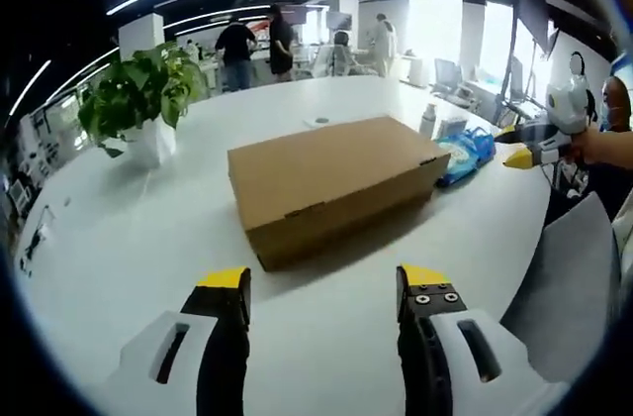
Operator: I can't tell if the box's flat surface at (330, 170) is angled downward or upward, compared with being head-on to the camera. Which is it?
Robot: Up
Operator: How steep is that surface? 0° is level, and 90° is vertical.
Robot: 1 degree
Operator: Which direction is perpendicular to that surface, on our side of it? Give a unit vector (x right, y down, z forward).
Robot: [-0.03, -0.68, -0.73]
